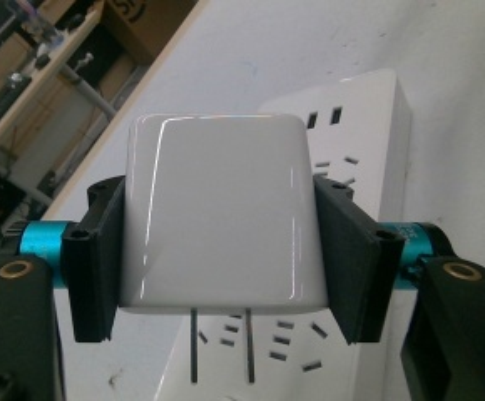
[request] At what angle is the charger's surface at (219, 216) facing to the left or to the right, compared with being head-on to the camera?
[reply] right by 3 degrees
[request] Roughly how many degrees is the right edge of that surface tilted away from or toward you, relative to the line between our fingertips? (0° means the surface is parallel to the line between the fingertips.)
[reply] toward by 3 degrees
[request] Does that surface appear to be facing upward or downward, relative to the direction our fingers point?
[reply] up
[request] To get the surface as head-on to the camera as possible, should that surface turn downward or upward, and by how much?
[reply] turn it down by 20 degrees
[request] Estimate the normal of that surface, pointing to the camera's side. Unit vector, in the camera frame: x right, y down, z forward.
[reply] (0.10, -0.38, -0.92)
